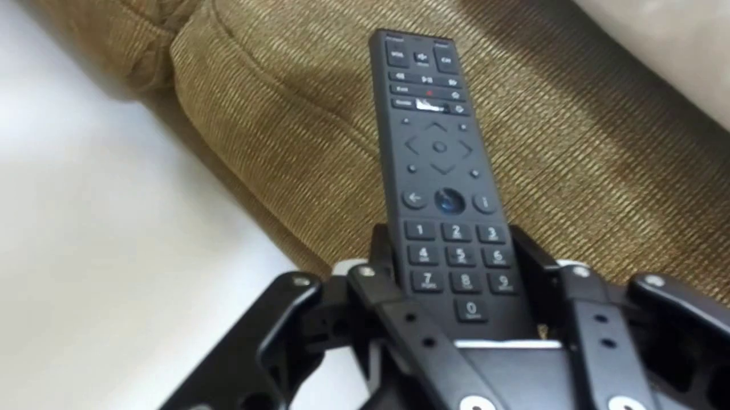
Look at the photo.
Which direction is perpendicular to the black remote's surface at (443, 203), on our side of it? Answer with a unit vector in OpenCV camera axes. [0.17, -0.57, -0.80]
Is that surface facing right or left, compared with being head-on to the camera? right
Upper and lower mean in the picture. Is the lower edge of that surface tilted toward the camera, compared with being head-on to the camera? yes
